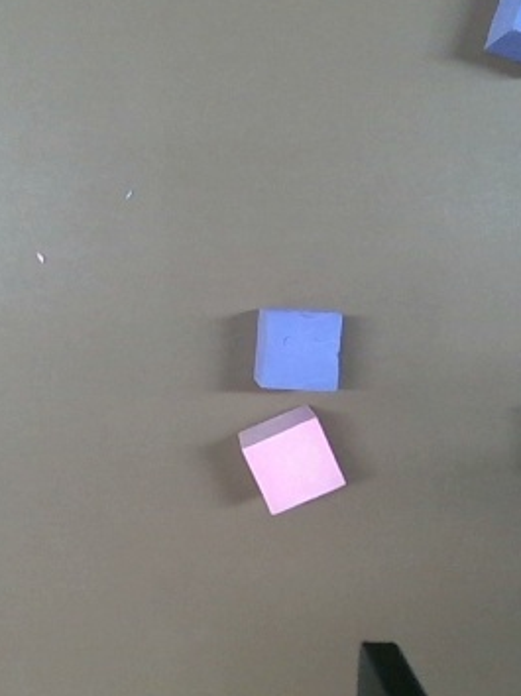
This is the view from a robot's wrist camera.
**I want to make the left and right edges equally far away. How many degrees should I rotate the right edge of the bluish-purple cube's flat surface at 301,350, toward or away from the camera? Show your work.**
Normal (right, down, forward): (0.08, 0.08, -0.99)
Result: Turn it toward the camera by 7°.

